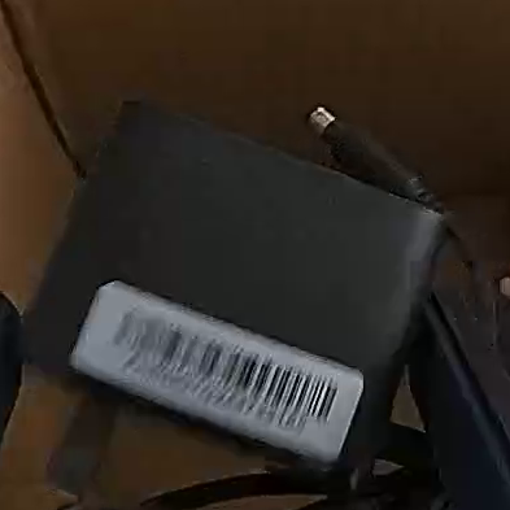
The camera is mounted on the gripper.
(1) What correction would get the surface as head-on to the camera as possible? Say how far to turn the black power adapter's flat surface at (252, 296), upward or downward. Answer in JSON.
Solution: {"turn": "down", "degrees": 11}
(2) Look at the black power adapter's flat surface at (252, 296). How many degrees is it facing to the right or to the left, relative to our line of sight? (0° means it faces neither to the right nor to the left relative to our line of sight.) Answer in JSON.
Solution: {"direction": "right", "degrees": 5}
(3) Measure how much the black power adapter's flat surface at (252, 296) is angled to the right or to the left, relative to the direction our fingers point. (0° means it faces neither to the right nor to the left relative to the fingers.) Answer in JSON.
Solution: {"direction": "right", "degrees": 1}
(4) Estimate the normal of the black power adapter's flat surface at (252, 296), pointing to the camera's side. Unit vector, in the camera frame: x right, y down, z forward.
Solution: x=0.08, y=-0.24, z=-0.97
